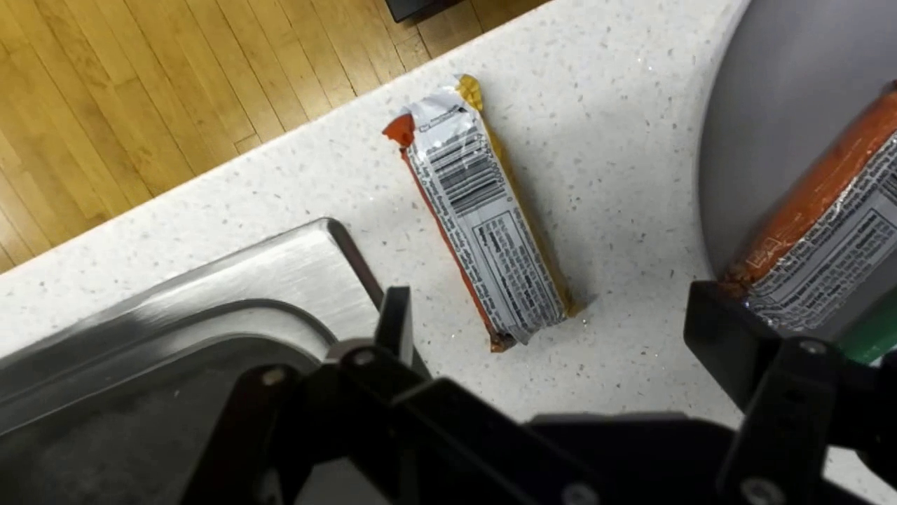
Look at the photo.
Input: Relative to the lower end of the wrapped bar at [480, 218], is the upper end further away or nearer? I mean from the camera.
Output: nearer
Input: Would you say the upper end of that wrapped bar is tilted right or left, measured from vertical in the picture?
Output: left
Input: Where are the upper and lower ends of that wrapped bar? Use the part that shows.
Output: [423, 94] and [537, 338]
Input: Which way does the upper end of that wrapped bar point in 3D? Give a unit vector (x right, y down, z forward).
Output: (-0.43, -0.89, -0.18)
